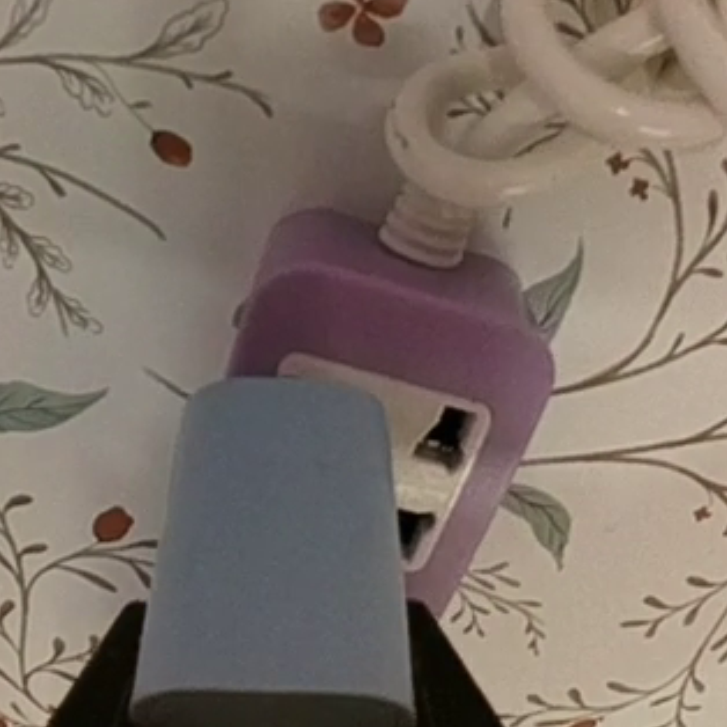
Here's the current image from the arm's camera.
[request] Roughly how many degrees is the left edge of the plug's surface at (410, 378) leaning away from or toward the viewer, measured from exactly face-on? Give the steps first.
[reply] Normal (right, down, forward): (0.02, 0.40, -0.92)
Result: 5° toward the viewer
